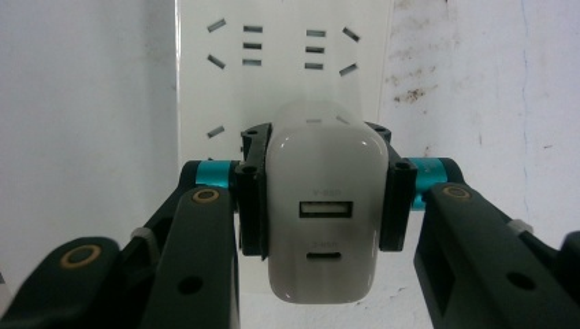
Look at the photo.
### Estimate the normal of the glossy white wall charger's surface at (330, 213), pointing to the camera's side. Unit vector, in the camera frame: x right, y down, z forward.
(0.01, 0.30, -0.95)

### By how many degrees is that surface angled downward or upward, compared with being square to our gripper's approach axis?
1° upward

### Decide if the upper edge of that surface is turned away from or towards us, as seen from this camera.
towards us

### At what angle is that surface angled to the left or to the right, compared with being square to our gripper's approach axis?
0°

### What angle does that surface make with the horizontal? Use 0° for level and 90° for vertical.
5°

